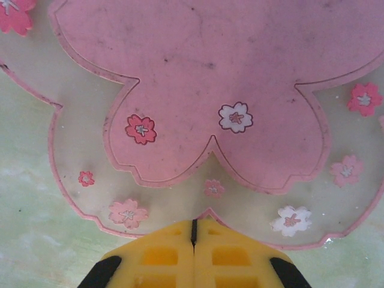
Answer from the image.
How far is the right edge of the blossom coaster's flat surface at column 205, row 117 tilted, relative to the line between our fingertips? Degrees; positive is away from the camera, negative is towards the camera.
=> -4
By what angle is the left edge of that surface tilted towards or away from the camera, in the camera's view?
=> 2° away.
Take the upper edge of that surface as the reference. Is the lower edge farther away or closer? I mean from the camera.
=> Farther away.
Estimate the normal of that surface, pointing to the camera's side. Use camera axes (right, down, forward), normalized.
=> [-0.09, 0.36, -0.93]
